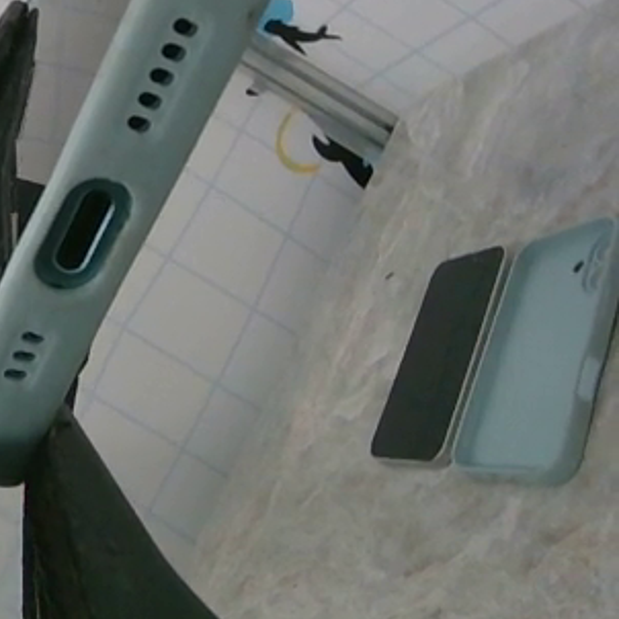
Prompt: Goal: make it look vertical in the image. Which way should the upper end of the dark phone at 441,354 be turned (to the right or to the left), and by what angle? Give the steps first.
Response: Ends: upper 481,241; lower 399,468
Result: Turn it left by 20°

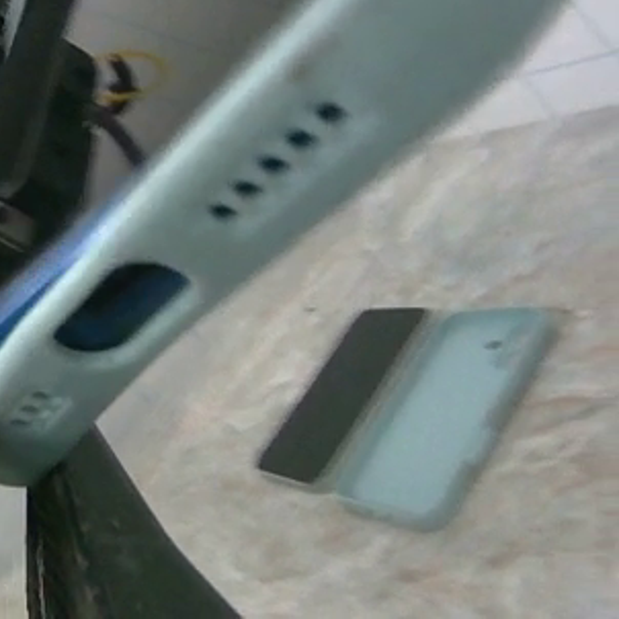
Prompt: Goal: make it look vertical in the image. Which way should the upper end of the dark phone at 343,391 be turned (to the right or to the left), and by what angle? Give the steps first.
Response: Ends: upper 405,296; lower 281,485
Result: Turn it left by 33°

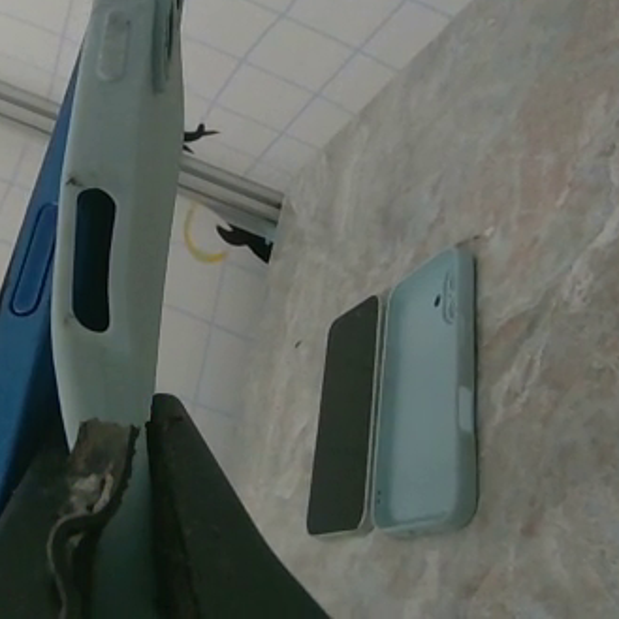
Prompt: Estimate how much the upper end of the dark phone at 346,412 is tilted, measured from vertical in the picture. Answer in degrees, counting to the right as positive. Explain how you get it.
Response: Ends: upper 358,293; lower 332,540
Result: 6

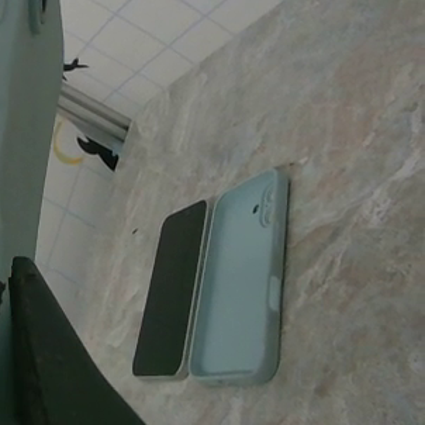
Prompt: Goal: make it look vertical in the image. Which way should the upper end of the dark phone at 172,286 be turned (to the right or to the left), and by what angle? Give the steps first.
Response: Ends: upper 189,196; lower 153,382
Result: Turn it left by 11°

